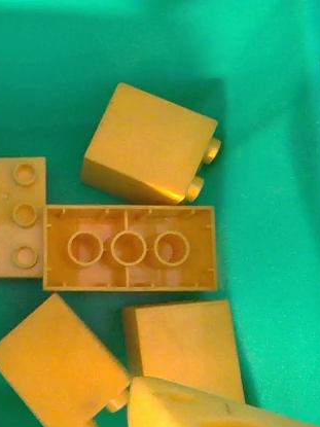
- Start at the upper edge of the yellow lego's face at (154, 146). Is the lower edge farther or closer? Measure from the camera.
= Closer
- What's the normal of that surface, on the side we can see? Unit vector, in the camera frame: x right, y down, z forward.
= (0.24, -0.16, -0.96)
